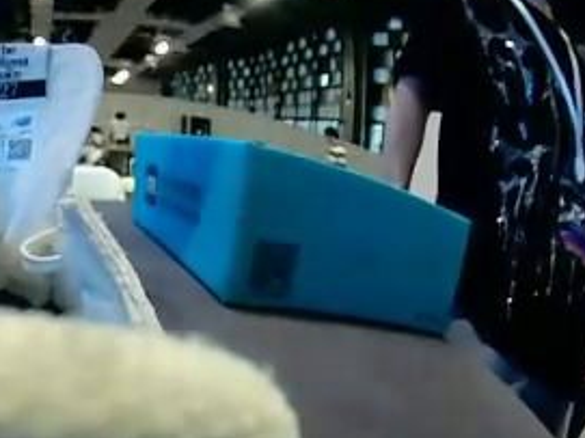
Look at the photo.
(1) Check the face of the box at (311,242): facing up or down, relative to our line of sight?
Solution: down
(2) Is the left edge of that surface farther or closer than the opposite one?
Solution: closer
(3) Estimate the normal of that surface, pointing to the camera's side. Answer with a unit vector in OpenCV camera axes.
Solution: [0.50, 0.21, -0.84]
